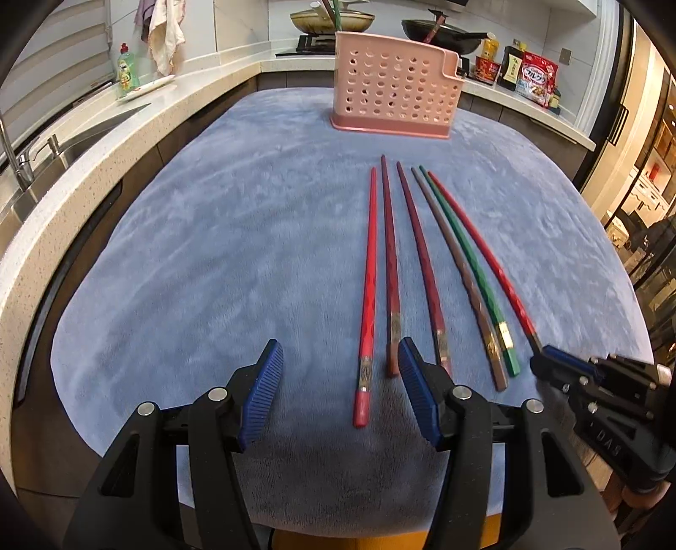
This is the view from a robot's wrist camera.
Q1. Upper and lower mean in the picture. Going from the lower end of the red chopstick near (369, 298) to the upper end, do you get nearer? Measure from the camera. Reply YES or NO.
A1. NO

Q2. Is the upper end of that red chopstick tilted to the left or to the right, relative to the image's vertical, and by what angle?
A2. to the right by 3 degrees

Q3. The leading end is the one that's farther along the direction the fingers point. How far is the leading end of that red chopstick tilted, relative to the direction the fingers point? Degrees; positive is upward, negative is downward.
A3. 39

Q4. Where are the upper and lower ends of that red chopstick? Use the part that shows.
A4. (373, 167) and (360, 428)

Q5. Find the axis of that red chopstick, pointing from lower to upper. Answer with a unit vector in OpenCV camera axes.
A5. (0.11, -0.81, 0.58)

